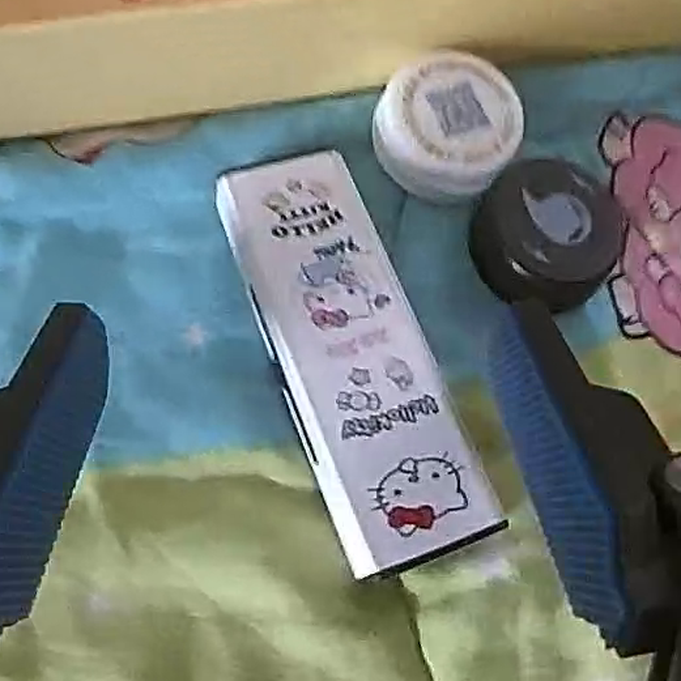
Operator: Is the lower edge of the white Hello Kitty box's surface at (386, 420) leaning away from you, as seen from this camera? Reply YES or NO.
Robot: NO
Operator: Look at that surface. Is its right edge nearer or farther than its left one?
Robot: farther
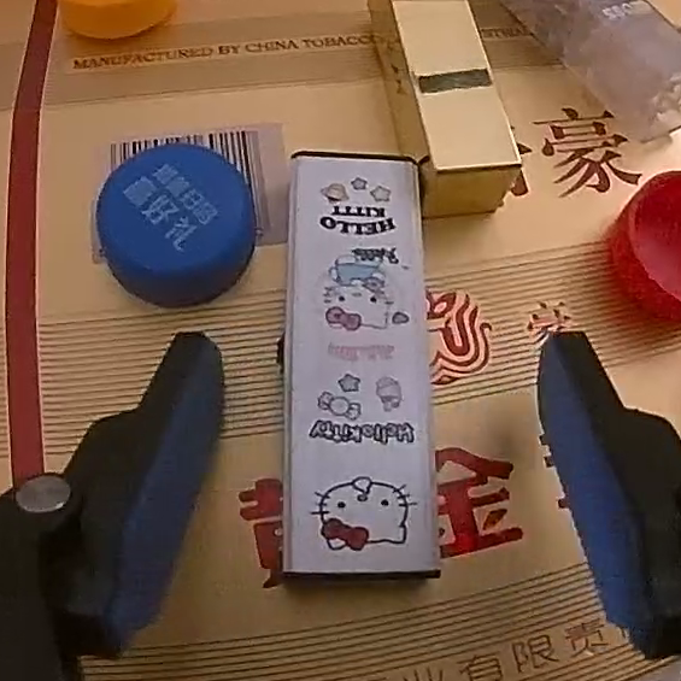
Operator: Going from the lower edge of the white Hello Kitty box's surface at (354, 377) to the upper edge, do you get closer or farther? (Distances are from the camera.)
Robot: farther
